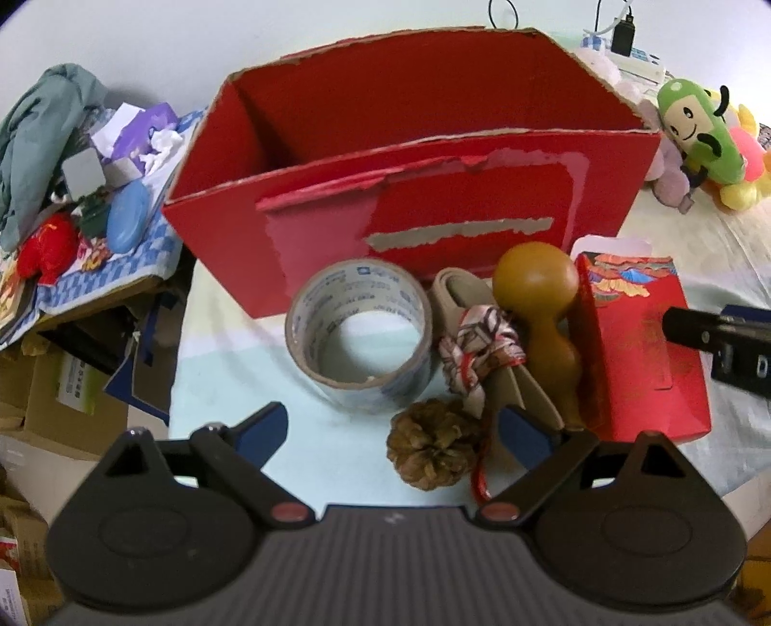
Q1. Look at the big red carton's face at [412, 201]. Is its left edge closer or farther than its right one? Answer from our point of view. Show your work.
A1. Normal (right, down, forward): (0.12, 0.86, -0.50)
Result: Closer

